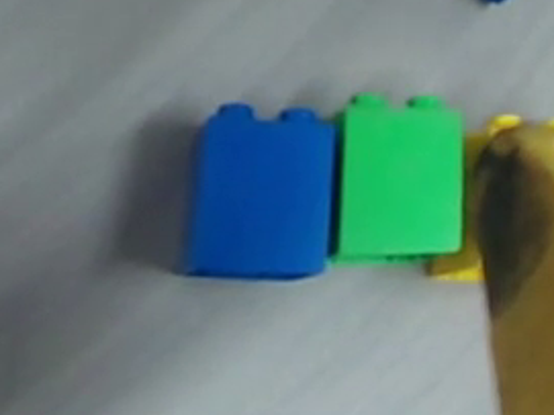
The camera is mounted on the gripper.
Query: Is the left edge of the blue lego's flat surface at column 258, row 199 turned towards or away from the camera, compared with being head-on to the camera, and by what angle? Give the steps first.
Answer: Normal (right, down, forward): x=0.20, y=-0.12, z=-0.97
Result: 10 degrees towards the camera
